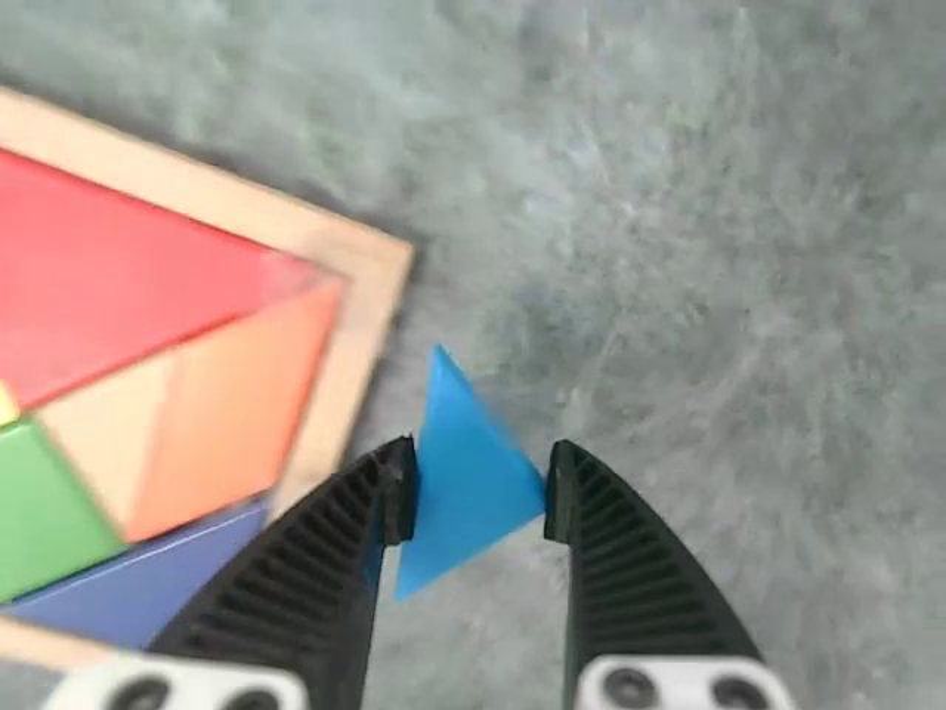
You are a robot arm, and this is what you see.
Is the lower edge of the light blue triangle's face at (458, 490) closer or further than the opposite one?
Further.
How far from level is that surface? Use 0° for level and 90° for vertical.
11 degrees.
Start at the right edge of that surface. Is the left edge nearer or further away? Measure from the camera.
Further away.
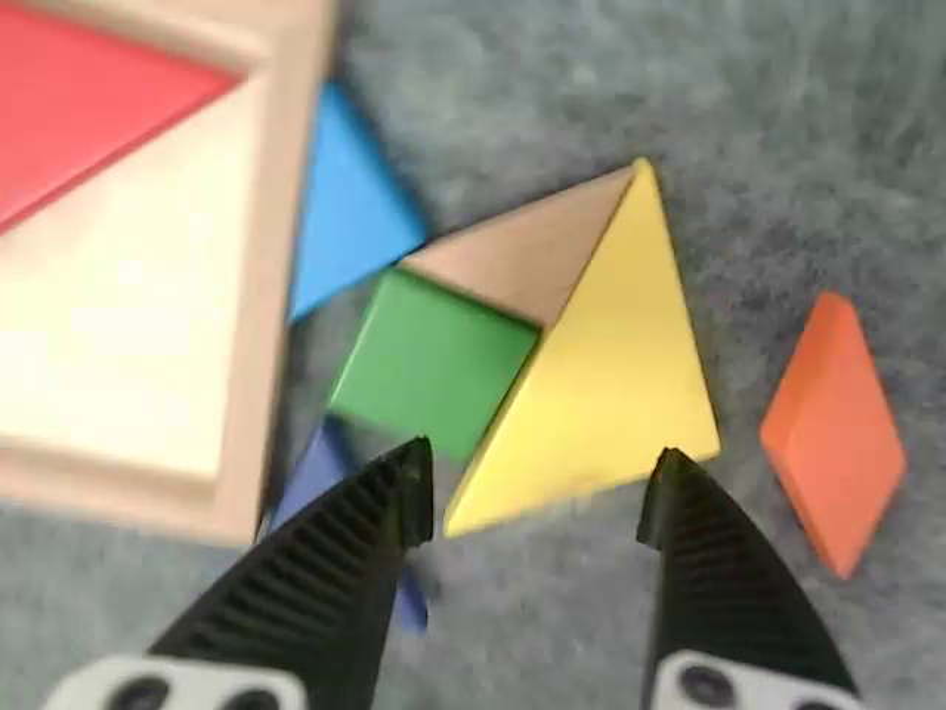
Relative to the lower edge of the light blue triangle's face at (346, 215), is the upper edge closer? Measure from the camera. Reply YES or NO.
YES
